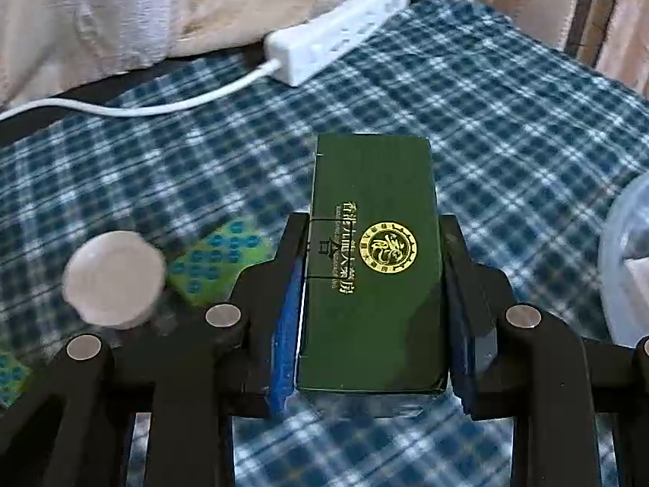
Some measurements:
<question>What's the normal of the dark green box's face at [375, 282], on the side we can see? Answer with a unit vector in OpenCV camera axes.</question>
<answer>(-0.09, -0.44, -0.89)</answer>
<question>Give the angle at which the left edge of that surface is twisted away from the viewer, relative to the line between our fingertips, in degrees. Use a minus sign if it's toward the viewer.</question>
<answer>1</answer>
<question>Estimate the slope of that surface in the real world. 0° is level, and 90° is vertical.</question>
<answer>9°.</answer>
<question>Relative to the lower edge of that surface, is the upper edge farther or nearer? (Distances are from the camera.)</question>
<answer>Farther.</answer>
